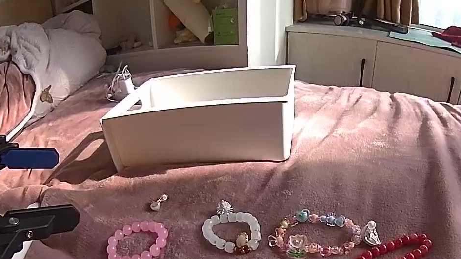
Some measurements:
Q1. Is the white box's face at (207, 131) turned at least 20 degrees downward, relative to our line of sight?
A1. yes

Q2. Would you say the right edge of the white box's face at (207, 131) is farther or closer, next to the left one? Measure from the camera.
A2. closer

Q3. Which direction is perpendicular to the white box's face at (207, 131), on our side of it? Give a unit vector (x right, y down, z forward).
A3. [-0.18, 0.54, -0.82]

